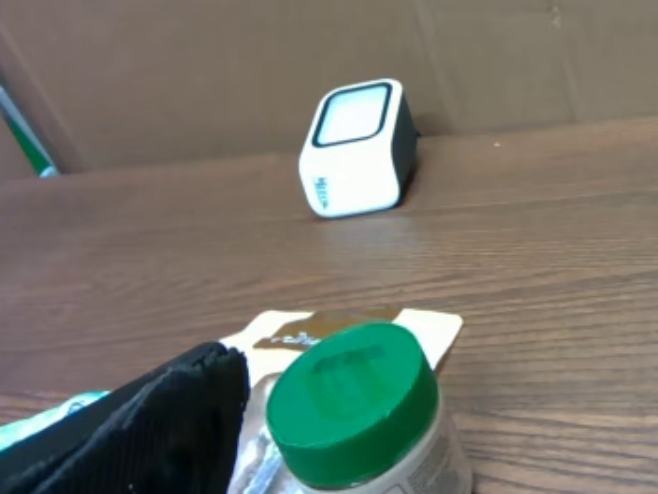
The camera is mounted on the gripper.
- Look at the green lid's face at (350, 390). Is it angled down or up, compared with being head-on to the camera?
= Up
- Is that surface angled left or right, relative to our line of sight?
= Left
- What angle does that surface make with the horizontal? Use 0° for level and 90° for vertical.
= 2°
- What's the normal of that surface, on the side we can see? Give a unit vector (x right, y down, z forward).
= (-0.34, -0.82, -0.47)
